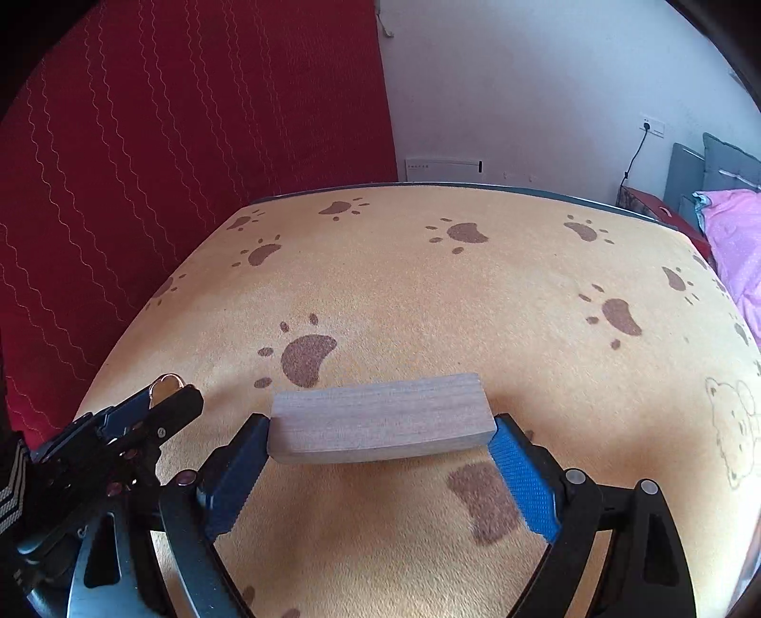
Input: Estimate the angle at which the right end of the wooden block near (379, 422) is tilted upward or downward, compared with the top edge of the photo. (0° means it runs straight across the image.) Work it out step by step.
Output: Ends: right (492, 405); left (266, 430)
Result: up by 6 deg
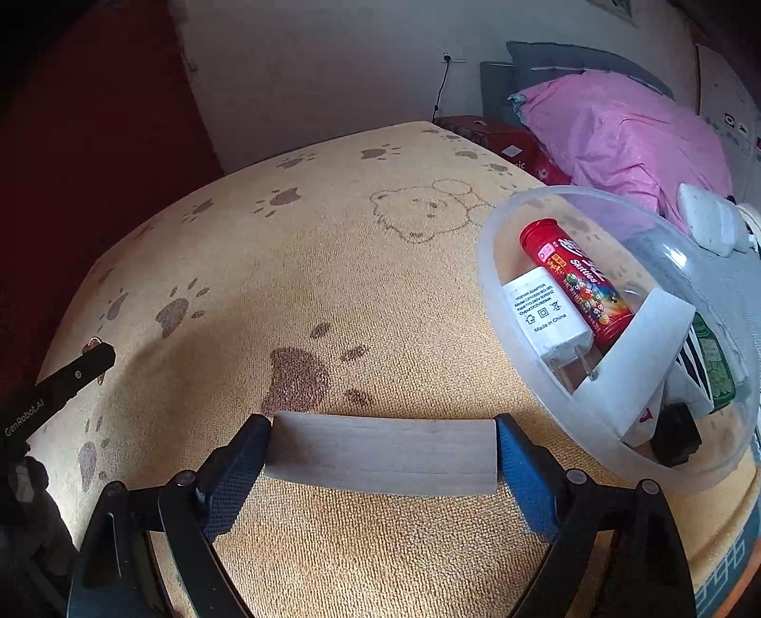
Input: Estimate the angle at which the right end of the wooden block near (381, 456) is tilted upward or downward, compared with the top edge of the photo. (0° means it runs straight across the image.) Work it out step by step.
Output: Ends: right (497, 456); left (266, 444)
Result: down by 3 deg
